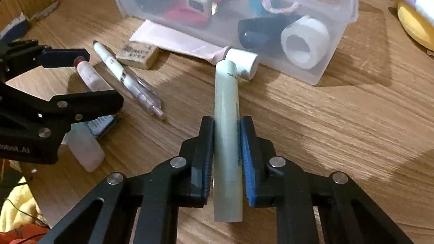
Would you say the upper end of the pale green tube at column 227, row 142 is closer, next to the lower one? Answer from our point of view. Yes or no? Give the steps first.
Ends: upper column 225, row 60; lower column 228, row 223
Axis, lower to upper (right, down, forward): (0.00, -0.94, 0.34)
Result: No
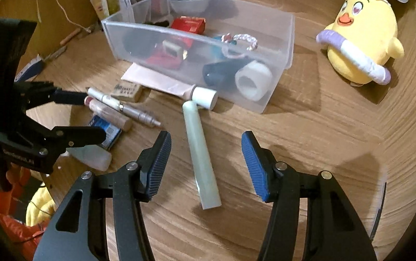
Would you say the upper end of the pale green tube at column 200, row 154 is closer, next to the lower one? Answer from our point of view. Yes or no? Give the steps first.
Ends: upper column 188, row 100; lower column 212, row 207
Axis, lower to upper (right, down, forward): (-0.22, -0.86, 0.47)
Result: No
